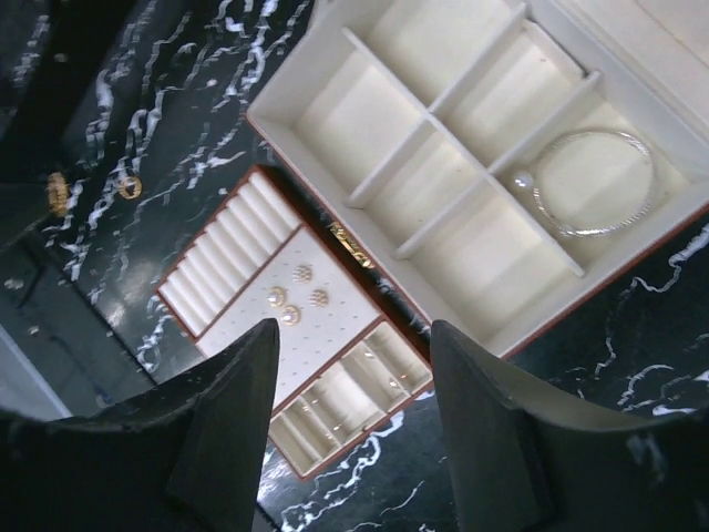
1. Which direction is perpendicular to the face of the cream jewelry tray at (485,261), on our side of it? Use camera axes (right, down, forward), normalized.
[-0.35, 0.12, -0.93]
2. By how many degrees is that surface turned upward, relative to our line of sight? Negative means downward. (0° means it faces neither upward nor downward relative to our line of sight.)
-6
